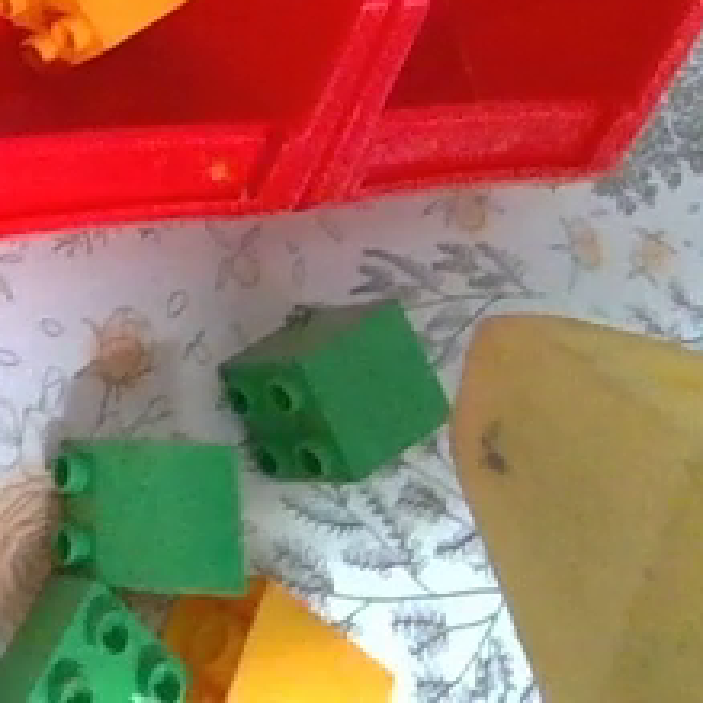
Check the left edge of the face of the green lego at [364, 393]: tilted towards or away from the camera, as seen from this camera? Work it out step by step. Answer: Normal (right, down, forward): x=0.68, y=-0.10, z=-0.73
Result: towards
